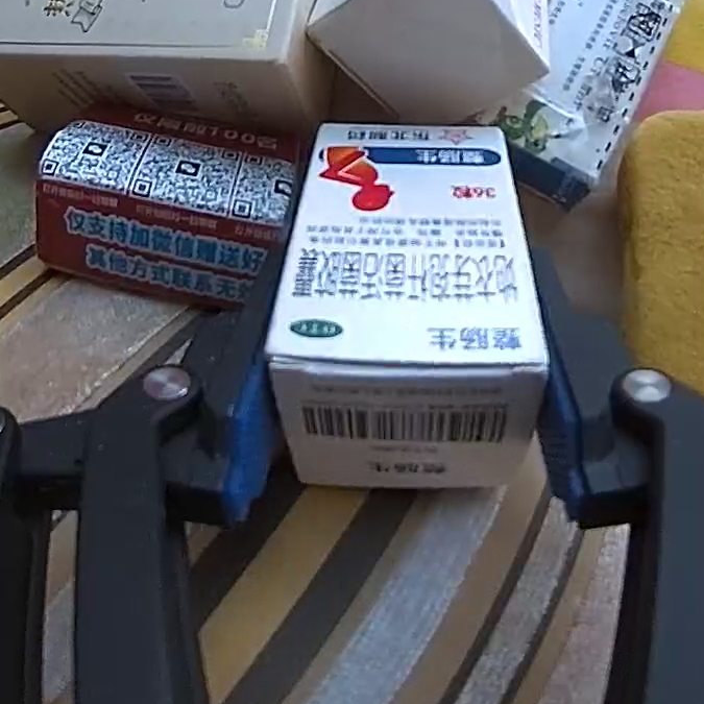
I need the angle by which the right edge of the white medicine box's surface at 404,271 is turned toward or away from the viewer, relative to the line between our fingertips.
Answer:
3° away.
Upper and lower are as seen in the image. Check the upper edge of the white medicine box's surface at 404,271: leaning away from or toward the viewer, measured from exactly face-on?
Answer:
Away.
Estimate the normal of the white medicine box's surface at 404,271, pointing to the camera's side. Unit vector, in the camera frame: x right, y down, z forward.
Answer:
(-0.01, -0.59, -0.81)
